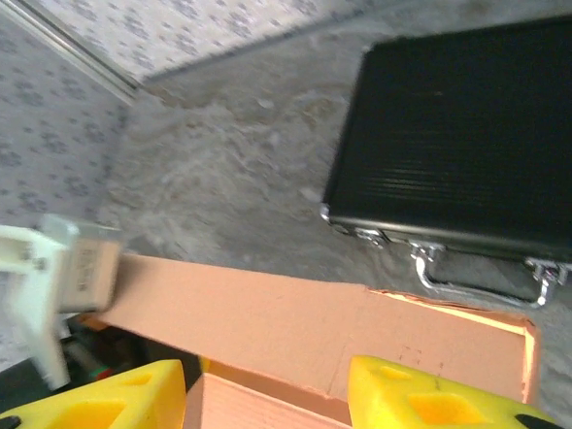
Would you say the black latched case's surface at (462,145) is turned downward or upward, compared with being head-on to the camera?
Upward.
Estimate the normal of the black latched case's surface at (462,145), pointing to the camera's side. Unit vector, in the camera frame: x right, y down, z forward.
x=-0.48, y=-0.33, z=-0.81
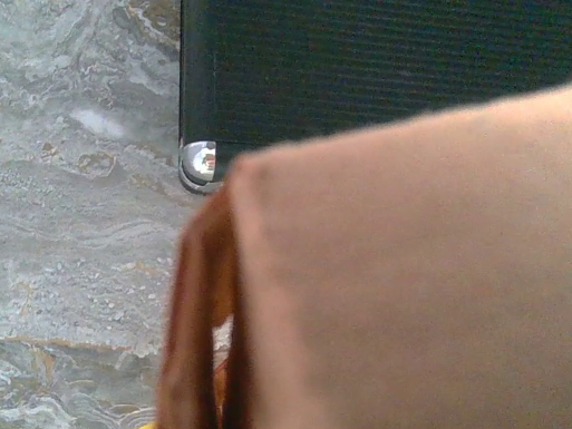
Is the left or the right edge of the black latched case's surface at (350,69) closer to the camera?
The left edge.
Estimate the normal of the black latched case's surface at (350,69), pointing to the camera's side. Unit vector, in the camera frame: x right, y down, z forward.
x=0.30, y=-0.18, z=-0.94
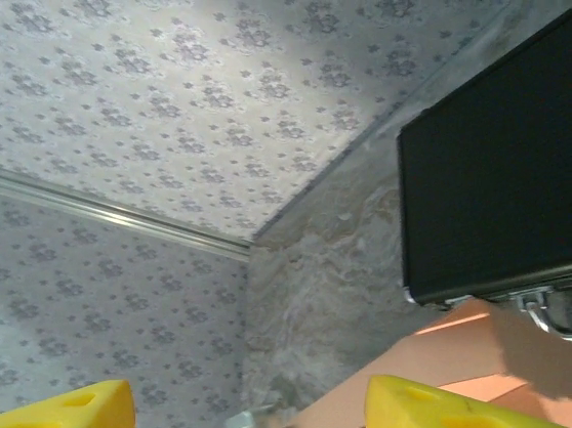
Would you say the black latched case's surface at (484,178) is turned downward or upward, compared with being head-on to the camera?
Upward.
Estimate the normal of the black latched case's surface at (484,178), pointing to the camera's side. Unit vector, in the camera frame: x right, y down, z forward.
x=-0.85, y=-0.28, z=-0.44
